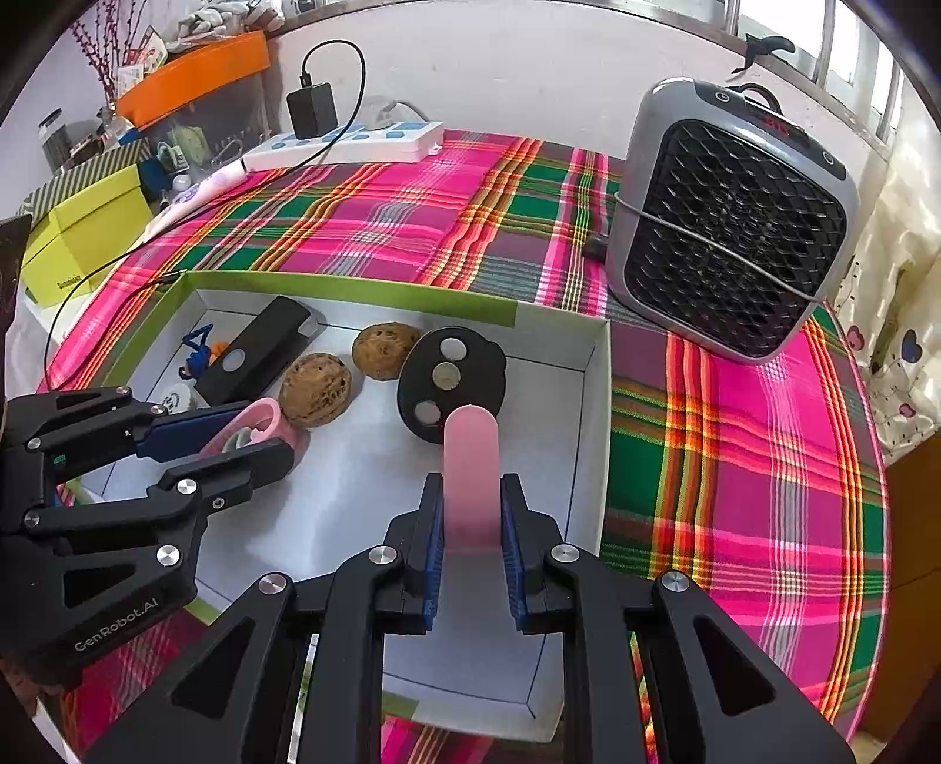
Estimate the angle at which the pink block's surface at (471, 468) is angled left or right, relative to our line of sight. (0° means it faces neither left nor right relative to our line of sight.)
1° right

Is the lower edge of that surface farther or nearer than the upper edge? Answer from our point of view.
Nearer

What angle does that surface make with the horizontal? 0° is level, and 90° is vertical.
5°

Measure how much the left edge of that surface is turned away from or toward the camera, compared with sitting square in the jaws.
0°

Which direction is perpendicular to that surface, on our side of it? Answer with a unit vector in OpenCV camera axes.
(0.01, -0.49, -0.87)

